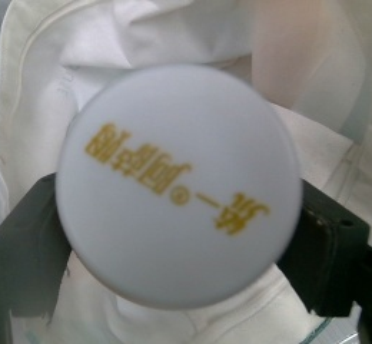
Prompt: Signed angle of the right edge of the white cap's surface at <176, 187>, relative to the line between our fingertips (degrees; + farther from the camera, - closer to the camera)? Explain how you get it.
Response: Normal (right, down, forward): x=0.10, y=-0.14, z=-0.98
Line between the fingertips: x=0.99, y=0.01, z=0.16
Result: -3

